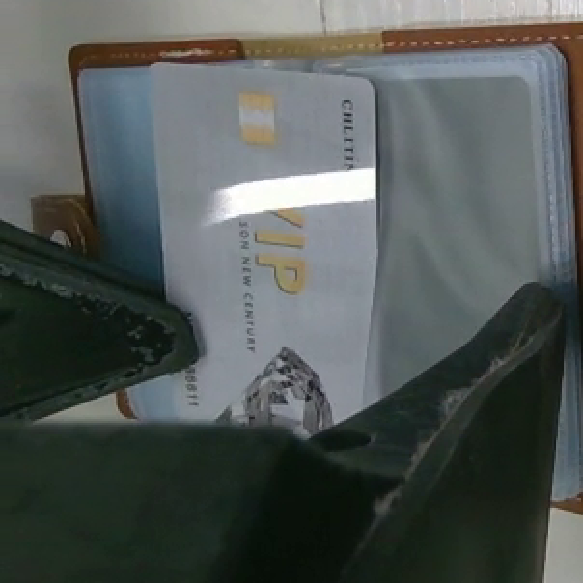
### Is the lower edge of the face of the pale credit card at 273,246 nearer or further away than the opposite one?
Further away.

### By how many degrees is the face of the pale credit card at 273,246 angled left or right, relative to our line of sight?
Left by 41°.

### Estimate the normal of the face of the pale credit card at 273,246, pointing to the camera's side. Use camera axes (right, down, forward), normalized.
x=-0.62, y=0.26, z=-0.74

